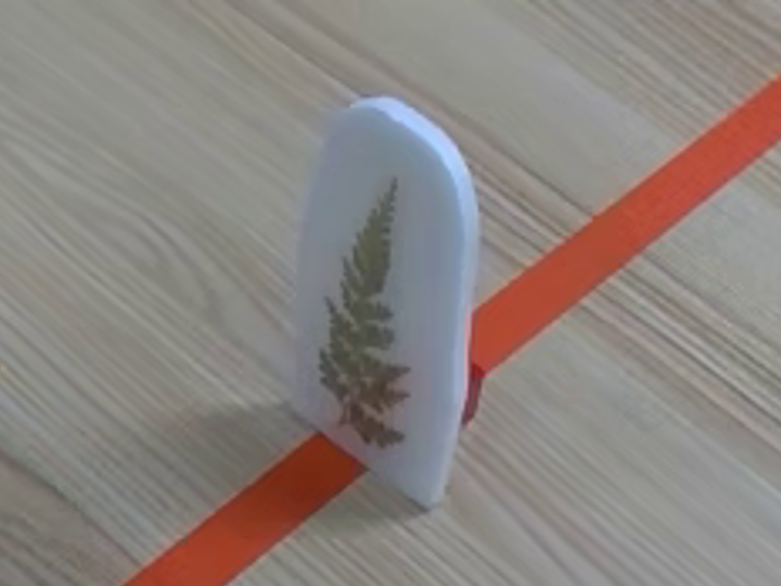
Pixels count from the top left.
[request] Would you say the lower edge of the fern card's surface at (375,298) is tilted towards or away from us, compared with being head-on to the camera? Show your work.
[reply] Normal (right, down, forward): x=-0.63, y=0.49, z=-0.60
Result: Away.
